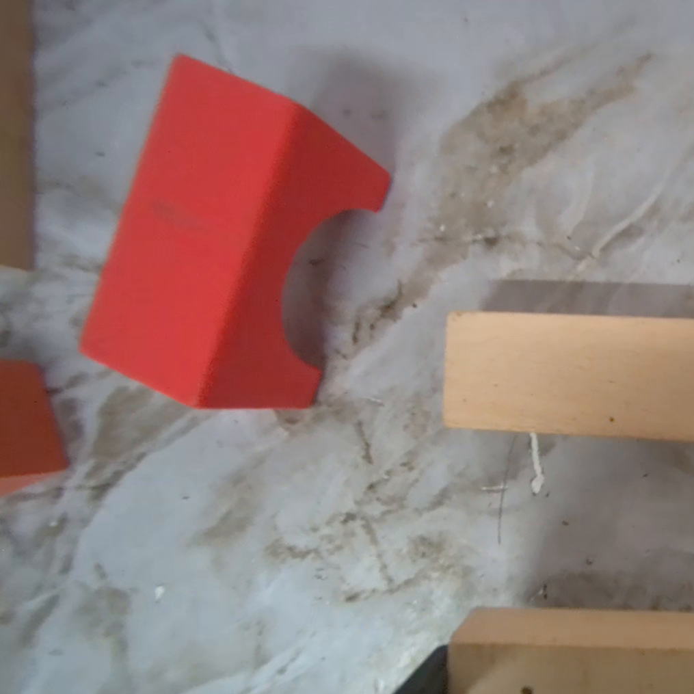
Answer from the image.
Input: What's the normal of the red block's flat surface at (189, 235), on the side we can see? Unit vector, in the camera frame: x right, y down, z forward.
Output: (-0.62, -0.09, -0.78)
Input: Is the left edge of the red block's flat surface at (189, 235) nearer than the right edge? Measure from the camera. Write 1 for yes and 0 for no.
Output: 0
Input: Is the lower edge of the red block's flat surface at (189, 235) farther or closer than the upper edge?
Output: Closer
